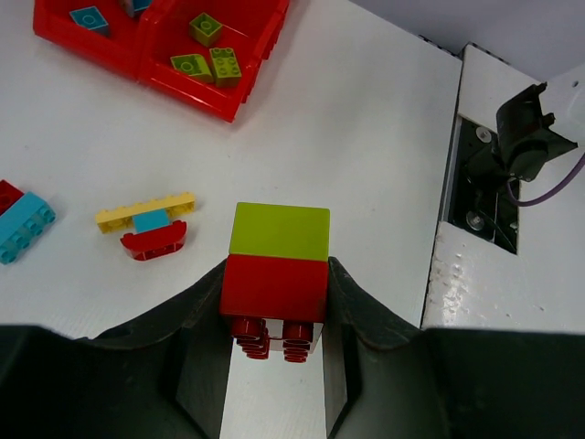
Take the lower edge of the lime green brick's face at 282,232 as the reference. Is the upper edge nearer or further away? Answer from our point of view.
Further away
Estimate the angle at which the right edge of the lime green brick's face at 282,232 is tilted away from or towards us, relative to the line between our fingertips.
Away from us by 1°
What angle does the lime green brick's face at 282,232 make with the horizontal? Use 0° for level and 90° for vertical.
17°
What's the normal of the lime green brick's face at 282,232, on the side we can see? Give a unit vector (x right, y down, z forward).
[0.02, -0.48, -0.88]
